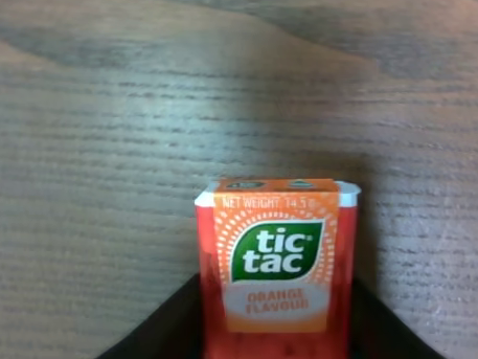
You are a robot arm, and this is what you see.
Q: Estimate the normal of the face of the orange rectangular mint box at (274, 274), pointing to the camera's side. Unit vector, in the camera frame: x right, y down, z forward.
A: x=-0.08, y=0.16, z=-0.98
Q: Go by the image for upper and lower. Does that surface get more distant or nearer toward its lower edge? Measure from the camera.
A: More distant.
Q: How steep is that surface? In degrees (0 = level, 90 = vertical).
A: 1°.
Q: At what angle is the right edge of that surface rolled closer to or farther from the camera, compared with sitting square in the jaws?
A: 4° farther from the camera.
